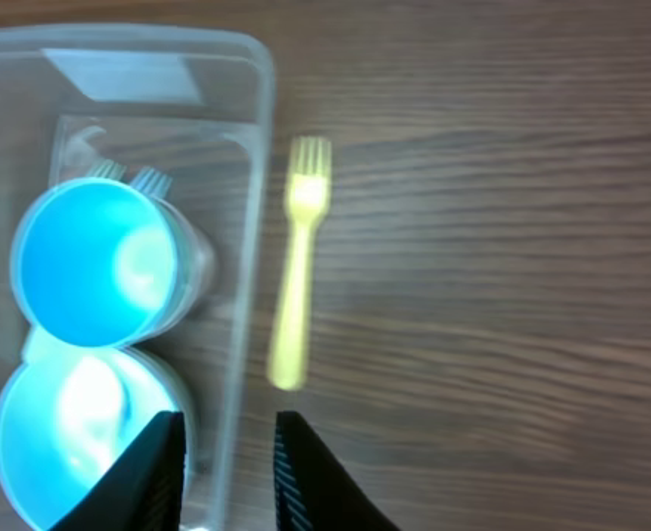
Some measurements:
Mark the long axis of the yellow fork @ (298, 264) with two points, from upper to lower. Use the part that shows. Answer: (313, 137) and (284, 389)
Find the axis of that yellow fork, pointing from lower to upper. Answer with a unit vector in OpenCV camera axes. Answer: [0.11, -0.99, 0.02]
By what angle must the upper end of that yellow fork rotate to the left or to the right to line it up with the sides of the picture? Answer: Turn it left by 7°
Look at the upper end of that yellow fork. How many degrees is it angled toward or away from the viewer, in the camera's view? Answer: Away by 1°
